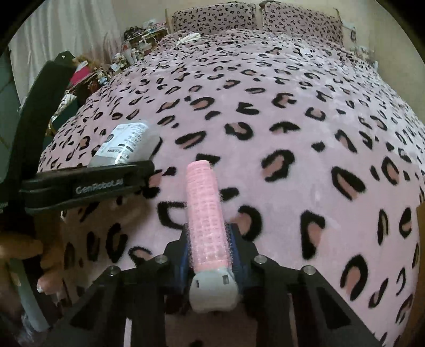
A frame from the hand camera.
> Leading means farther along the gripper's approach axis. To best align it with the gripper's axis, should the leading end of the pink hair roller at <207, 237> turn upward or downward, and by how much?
turn it 37 degrees down
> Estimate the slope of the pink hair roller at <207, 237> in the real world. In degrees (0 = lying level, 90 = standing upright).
4 degrees
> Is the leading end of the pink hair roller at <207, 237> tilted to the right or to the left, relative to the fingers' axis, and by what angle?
8 degrees left
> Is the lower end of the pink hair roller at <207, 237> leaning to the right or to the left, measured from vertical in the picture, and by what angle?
7 degrees right
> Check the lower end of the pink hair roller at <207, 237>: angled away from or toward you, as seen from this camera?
toward
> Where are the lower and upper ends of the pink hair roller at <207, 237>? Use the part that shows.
<217, 311> and <199, 160>
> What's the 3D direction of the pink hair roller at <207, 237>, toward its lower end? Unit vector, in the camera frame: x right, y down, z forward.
(0.12, 0.74, -0.66)
